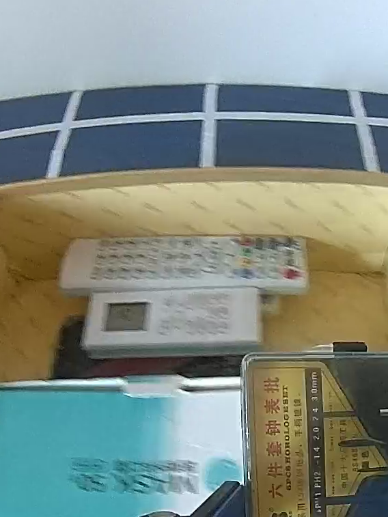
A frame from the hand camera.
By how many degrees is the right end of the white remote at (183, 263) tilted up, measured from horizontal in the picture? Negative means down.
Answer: 2
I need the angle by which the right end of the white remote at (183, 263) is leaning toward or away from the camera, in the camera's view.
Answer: Toward the camera by 6 degrees
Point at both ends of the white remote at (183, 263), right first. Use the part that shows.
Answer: (308, 261) and (59, 270)
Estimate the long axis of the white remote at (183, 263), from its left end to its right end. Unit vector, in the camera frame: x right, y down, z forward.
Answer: [1.00, -0.02, -0.07]
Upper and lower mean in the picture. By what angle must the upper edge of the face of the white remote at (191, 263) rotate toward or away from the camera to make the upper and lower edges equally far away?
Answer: Turn it toward the camera by 41 degrees
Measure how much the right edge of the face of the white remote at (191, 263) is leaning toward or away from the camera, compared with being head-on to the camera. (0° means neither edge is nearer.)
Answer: Toward the camera by 4 degrees
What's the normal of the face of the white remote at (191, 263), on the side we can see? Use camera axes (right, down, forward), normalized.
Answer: [-0.05, -0.66, -0.75]
